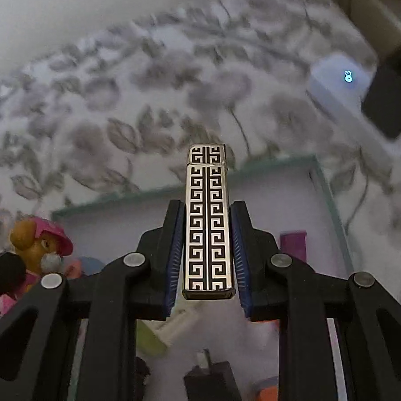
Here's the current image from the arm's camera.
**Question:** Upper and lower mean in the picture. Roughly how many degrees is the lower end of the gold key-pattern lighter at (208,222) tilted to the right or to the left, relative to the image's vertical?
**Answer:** 2° right.

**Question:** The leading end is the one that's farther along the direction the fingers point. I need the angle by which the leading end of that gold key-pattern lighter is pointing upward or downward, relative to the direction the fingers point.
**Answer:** 26° up.

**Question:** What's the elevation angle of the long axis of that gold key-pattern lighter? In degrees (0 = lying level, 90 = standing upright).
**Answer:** 18°.

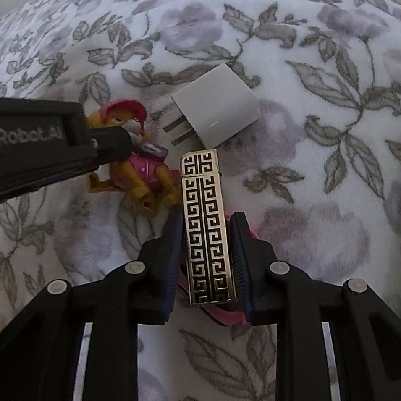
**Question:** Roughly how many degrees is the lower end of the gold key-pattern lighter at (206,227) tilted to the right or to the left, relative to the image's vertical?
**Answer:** 5° right.

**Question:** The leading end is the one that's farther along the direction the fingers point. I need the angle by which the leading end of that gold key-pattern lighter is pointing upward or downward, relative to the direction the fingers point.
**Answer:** 37° up.

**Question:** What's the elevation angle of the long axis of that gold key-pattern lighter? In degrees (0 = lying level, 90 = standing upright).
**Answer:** 12°.

